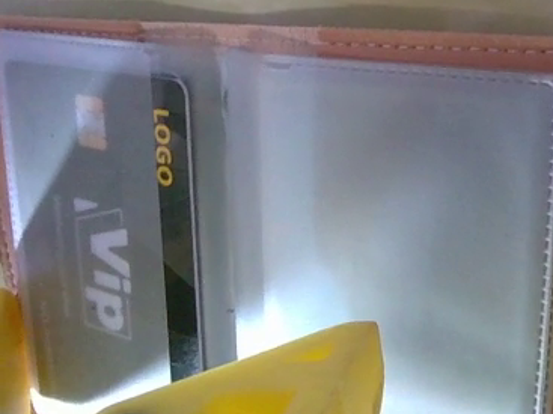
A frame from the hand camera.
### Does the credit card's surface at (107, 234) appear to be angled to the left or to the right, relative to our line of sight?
left

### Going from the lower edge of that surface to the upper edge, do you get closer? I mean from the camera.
yes

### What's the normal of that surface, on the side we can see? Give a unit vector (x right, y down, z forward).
(-0.64, 0.25, -0.73)

